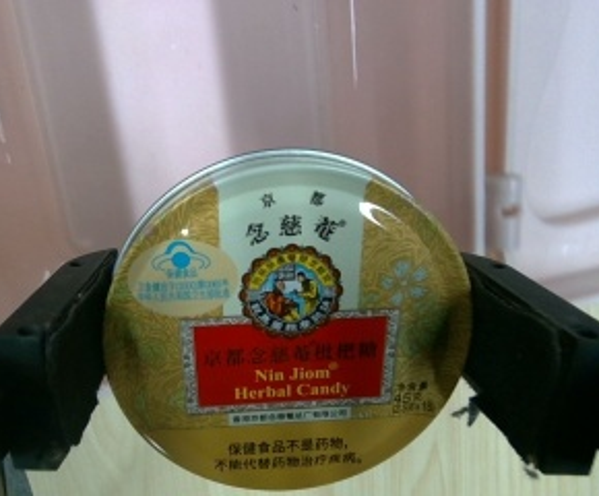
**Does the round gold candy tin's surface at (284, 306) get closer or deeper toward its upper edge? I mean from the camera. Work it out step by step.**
Normal (right, down, forward): (0.18, 0.30, -0.94)
Result: closer

